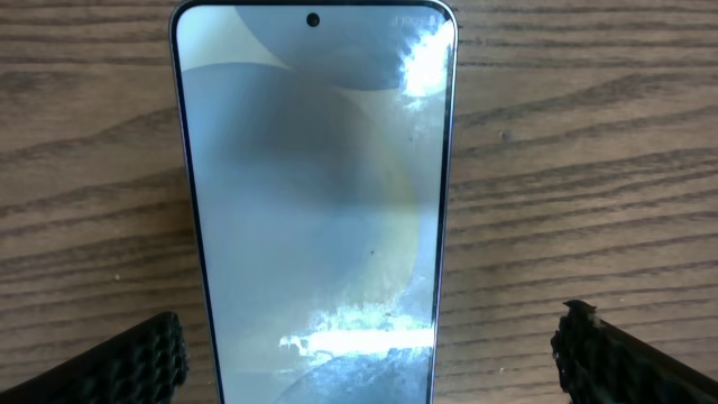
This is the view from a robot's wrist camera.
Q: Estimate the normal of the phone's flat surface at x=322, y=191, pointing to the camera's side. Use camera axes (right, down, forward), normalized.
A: x=0.02, y=0.28, z=-0.96
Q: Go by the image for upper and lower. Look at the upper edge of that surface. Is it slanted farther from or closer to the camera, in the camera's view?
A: Closer to the camera
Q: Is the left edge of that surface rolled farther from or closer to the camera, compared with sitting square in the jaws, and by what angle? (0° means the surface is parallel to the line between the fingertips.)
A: 2 degrees closer to the camera
